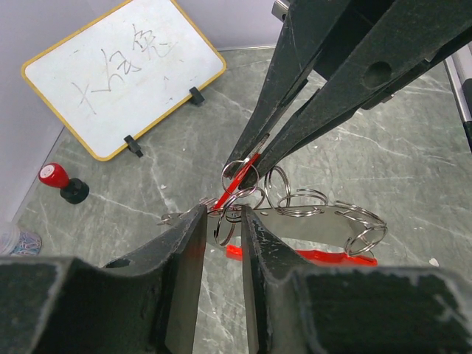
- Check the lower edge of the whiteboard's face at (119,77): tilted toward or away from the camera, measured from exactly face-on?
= Toward the camera.
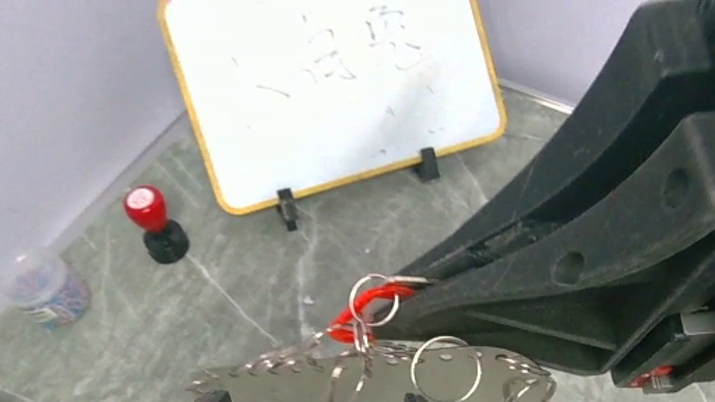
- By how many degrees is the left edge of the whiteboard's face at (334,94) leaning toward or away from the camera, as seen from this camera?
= 6° toward the camera.
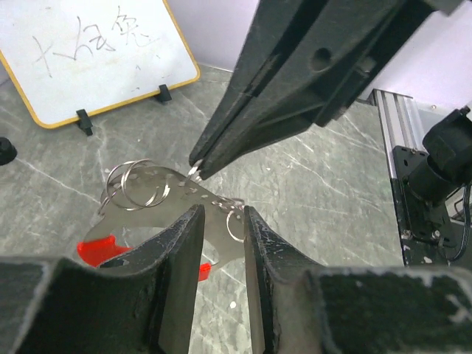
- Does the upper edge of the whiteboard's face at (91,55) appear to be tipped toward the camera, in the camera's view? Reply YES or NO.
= NO
